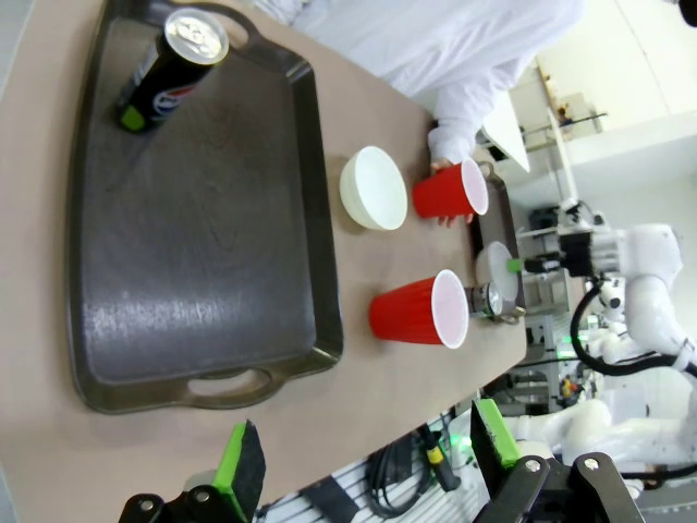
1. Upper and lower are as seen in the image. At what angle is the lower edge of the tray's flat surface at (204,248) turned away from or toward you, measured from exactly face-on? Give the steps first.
Normal (right, down, forward): (0.76, -0.17, -0.62)
Result: toward me by 13°
